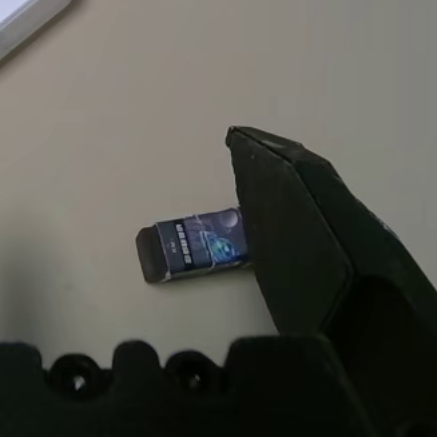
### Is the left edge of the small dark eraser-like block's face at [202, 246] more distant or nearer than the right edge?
nearer

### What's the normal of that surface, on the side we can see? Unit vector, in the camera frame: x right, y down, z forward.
(0.36, -0.19, -0.91)

